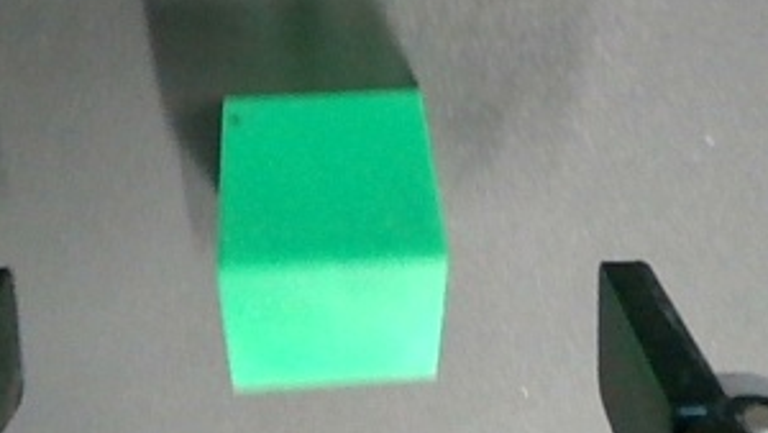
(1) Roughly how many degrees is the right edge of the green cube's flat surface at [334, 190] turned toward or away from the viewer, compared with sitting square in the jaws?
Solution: away from the viewer by 2°
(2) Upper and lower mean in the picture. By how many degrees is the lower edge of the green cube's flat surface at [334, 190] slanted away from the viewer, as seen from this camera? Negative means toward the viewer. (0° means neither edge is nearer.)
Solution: -34
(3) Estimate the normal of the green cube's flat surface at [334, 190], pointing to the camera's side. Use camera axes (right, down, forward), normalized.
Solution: [0.02, -0.53, -0.85]
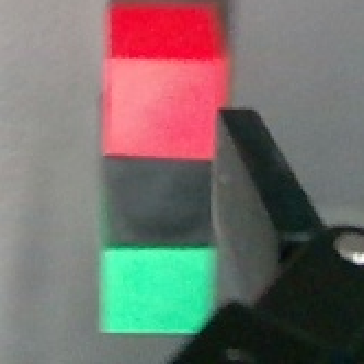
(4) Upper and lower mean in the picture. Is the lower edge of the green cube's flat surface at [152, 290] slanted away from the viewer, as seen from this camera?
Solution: yes
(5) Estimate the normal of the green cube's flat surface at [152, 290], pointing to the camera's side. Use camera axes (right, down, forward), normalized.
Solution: [0.02, 0.35, -0.94]
